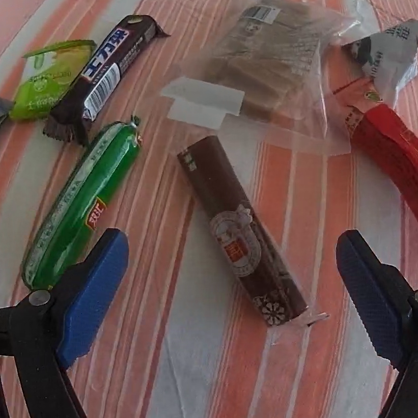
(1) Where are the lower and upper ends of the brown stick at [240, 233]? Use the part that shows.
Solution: [287, 321] and [195, 142]
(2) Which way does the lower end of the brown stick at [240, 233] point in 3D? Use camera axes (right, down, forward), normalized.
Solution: x=0.41, y=0.86, z=-0.32
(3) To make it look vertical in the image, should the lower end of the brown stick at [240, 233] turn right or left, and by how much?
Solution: Turn it 27 deg left
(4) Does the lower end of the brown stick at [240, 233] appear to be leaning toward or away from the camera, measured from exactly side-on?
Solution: Toward the camera
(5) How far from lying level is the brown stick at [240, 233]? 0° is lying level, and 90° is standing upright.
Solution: 2 deg
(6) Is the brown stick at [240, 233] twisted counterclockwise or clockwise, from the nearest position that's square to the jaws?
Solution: Counterclockwise
